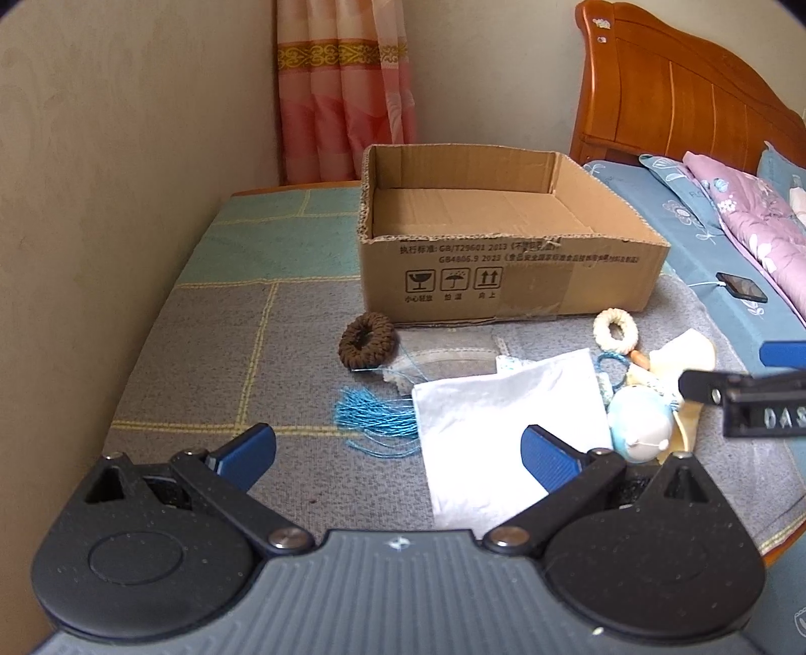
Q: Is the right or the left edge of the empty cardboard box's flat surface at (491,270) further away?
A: Right.
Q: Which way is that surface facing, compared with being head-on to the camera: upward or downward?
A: Down.
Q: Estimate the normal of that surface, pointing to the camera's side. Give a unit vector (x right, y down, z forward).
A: x=0.09, y=0.69, z=-0.71
